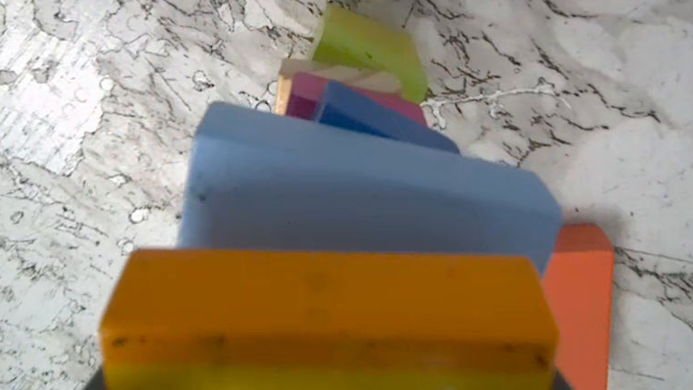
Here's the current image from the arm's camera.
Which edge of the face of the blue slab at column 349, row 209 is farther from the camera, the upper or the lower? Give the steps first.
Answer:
Normal (right, down, forward): x=0.02, y=0.43, z=-0.90
Result: The lower edge
